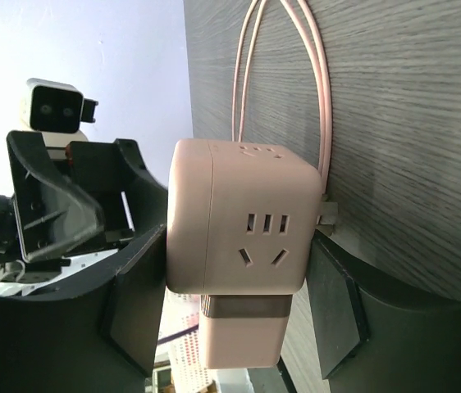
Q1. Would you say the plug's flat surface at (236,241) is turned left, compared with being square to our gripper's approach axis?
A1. no

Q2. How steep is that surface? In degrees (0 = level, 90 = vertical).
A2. 83°

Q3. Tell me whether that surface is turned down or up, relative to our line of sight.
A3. down

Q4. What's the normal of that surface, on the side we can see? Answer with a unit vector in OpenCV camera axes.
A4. x=0.10, y=0.36, z=-0.93

